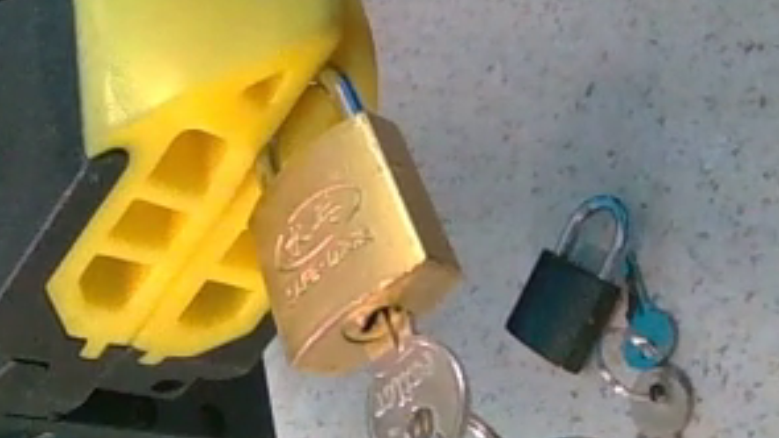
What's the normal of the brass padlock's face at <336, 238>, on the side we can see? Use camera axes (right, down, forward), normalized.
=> (-0.63, -0.27, -0.73)
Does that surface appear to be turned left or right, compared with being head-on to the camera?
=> left
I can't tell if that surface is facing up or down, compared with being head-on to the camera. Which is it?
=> up
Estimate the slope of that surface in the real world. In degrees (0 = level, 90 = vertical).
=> 18°
